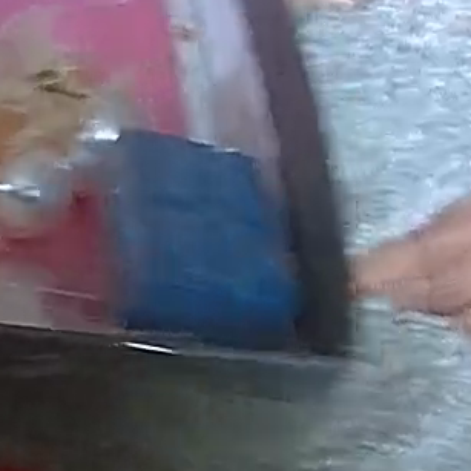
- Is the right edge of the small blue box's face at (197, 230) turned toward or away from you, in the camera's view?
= Away
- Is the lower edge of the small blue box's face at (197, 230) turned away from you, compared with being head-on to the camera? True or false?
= False
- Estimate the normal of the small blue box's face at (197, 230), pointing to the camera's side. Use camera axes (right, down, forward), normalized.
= x=0.27, y=-0.71, z=-0.65
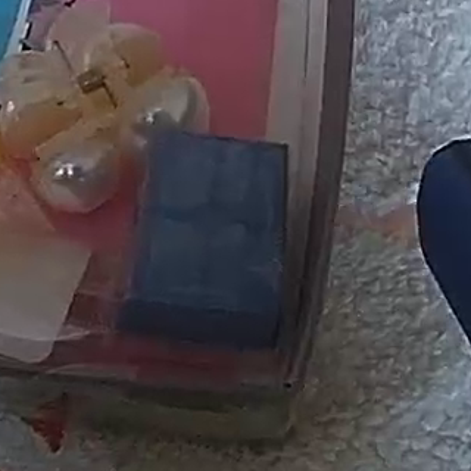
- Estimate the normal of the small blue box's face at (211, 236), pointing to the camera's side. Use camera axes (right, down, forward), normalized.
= x=0.06, y=-0.51, z=-0.86
